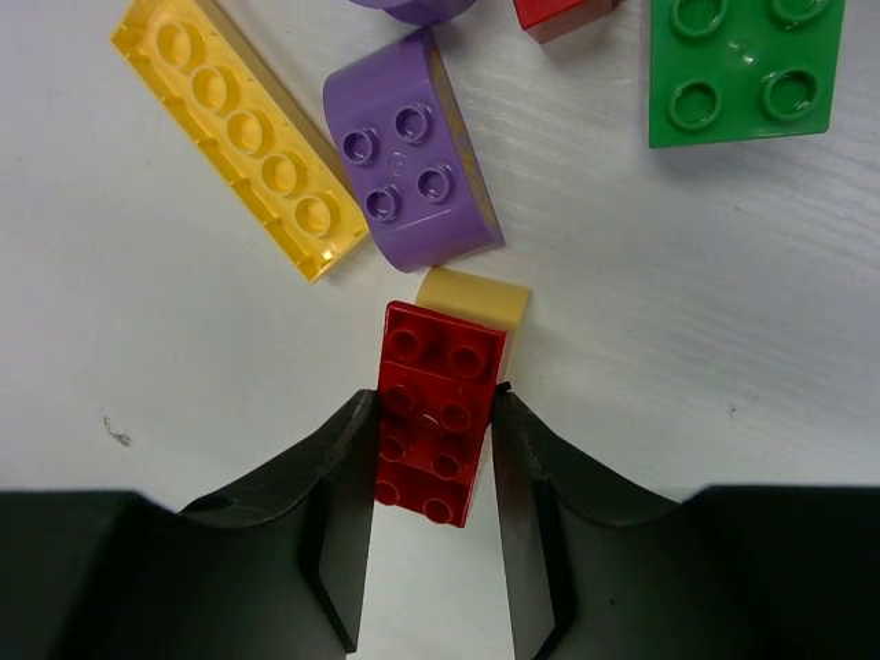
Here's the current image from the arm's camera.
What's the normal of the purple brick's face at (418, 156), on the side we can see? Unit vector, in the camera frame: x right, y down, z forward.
(-0.29, 0.34, -0.90)
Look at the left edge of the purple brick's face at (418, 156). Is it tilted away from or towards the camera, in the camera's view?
away
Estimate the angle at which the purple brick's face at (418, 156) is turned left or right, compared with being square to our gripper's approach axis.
18° left
